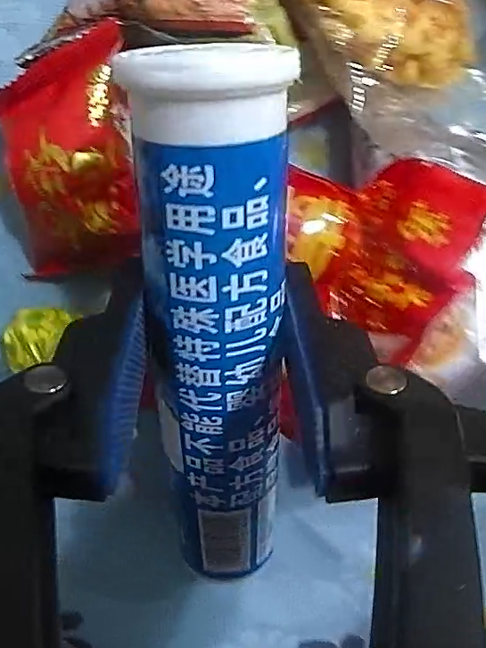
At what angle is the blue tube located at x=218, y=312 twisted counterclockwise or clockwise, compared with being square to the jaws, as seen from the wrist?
3° counterclockwise
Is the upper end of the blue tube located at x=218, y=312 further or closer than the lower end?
closer
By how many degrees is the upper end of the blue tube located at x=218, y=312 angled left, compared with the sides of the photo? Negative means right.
3
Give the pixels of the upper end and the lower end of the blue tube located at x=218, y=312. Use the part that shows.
x=205, y=42 and x=230, y=578
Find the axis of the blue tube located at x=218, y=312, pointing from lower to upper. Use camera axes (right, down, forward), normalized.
(-0.02, -0.82, -0.57)
